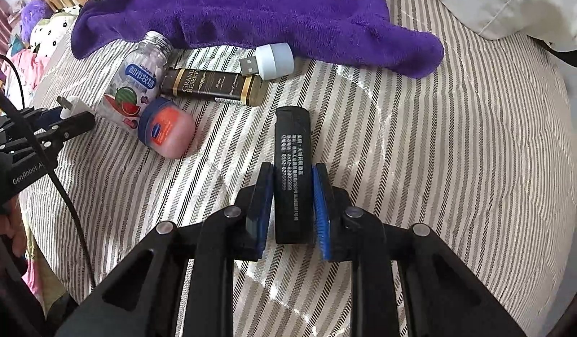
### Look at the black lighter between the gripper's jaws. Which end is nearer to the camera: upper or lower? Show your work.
Ends: upper (290, 105); lower (296, 244)
Axis, lower to upper (right, down, forward): [-0.04, -0.99, 0.16]
Result: Lower.

